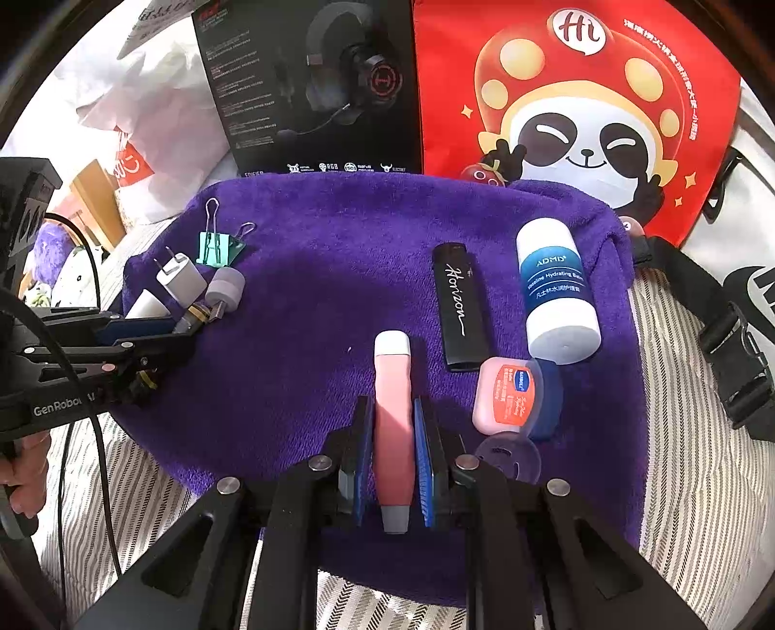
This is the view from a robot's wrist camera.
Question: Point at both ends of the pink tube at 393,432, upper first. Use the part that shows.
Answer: 393,330 and 394,533

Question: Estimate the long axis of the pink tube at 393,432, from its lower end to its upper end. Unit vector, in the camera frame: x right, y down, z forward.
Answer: (0.01, -0.83, 0.56)

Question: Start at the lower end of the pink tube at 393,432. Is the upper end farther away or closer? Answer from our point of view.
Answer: Farther away.

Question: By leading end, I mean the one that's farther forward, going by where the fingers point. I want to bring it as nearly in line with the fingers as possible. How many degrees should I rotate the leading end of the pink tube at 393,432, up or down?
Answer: Turn it down by 44°.

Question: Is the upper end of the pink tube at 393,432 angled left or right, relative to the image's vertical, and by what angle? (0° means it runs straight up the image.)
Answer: 0°.

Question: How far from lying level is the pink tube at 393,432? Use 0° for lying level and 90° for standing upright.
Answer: 2°.

